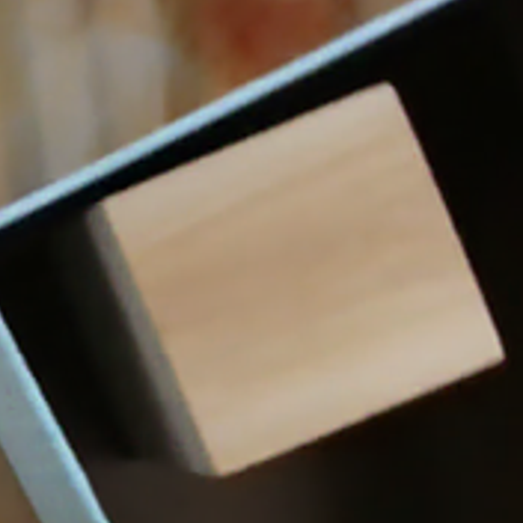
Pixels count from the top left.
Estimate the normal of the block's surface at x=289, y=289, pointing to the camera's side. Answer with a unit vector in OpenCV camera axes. x=0.34, y=-0.07, z=-0.94
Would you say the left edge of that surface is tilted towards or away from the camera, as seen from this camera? towards the camera
